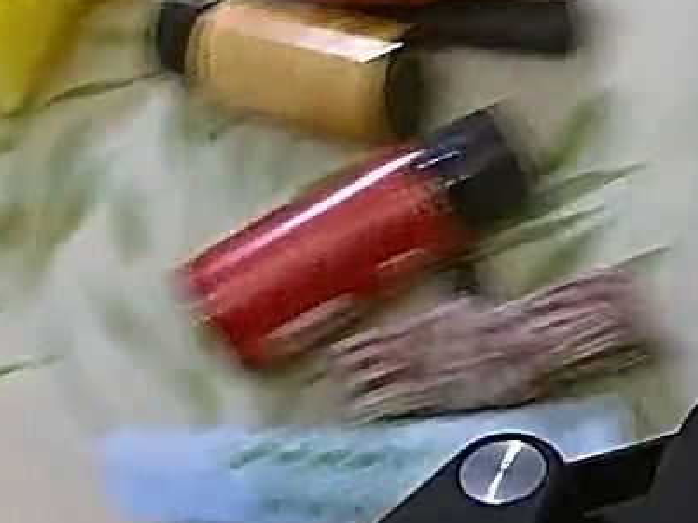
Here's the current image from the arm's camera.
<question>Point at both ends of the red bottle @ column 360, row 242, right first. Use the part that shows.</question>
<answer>column 519, row 149 and column 205, row 333</answer>
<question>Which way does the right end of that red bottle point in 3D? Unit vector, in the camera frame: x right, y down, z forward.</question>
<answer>x=0.86, y=-0.50, z=-0.05</answer>
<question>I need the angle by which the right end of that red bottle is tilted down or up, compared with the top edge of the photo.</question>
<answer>Up by 30°</answer>
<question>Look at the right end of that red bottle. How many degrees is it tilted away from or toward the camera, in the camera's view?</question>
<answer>Toward by 2°</answer>
